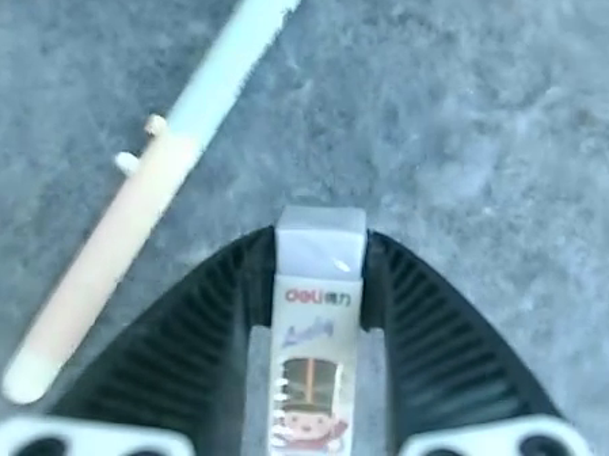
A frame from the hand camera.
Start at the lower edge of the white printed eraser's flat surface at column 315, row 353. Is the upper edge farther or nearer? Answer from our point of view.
Nearer.
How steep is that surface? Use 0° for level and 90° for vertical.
9°.
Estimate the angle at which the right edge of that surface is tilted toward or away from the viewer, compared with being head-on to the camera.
Toward the viewer by 5°.
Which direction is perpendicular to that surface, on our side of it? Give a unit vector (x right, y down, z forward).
(-0.09, 0.29, -0.95)
